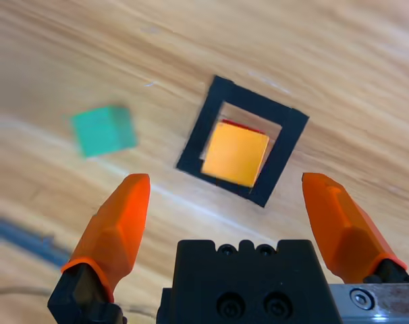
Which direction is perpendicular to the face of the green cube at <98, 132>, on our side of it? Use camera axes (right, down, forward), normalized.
(-0.14, 0.10, -0.98)
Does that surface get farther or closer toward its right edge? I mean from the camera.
closer
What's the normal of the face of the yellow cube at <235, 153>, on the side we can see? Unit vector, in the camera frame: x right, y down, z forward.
(-0.14, 0.11, -0.99)
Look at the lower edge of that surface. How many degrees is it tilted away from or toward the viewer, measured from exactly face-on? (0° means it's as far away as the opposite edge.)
4 degrees away
